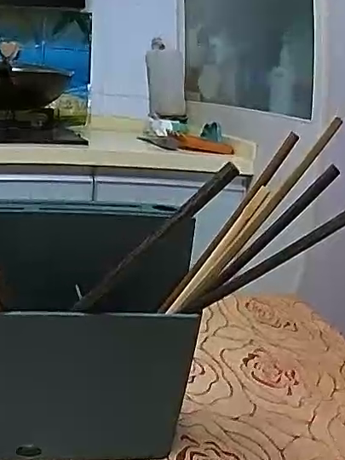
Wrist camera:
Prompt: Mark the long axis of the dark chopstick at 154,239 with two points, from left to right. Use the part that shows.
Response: 72,313 and 234,165

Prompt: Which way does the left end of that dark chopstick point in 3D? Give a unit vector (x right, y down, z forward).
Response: x=-0.72, y=0.64, z=0.28

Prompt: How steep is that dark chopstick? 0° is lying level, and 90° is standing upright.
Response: 50°.

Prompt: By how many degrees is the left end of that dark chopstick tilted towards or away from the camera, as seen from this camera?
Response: Away by 19°.

